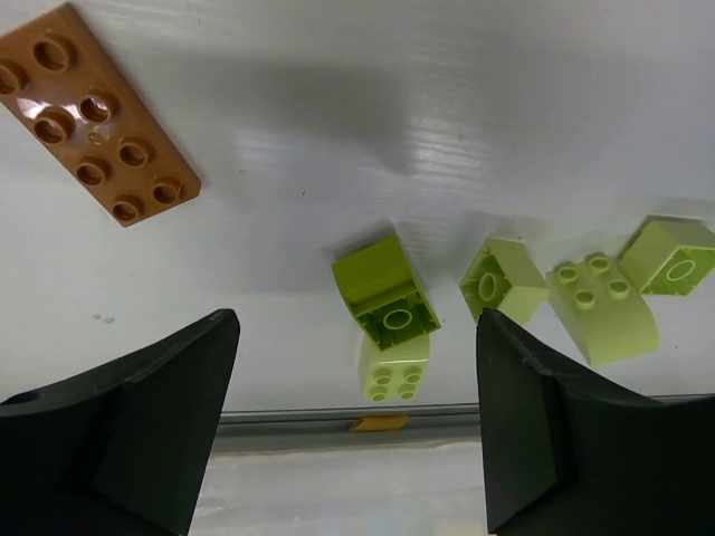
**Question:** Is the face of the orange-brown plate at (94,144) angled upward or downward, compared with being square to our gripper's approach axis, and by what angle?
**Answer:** 9 degrees upward

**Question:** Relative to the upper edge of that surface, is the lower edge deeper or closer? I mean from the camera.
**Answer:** deeper

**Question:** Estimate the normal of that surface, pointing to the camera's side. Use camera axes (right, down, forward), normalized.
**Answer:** (0.22, 0.63, -0.74)

